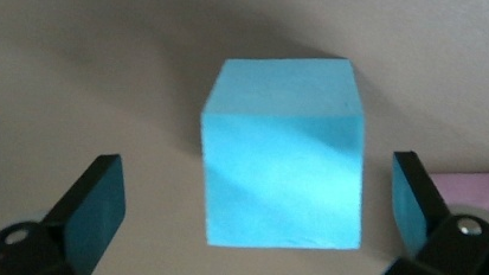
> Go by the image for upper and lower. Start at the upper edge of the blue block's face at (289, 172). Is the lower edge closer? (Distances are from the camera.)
No.
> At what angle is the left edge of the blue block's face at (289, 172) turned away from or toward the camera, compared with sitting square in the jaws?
3° away from the camera.
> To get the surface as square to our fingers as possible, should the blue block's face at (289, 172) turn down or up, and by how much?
Turn it 4° up.
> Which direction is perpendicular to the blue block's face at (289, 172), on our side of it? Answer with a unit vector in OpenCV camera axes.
[-0.14, 0.47, -0.87]
